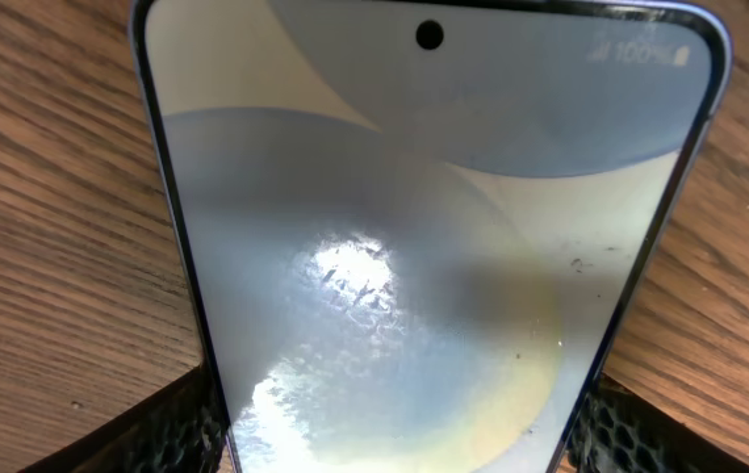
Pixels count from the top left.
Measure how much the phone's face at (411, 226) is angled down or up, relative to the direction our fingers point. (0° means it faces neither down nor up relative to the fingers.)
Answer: 5 deg down
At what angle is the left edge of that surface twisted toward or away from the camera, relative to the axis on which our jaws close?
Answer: 2 deg away from the camera
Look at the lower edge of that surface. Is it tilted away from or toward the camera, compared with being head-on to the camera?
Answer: Away from the camera
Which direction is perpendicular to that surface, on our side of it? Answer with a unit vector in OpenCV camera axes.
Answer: (-0.09, 0.51, -0.86)
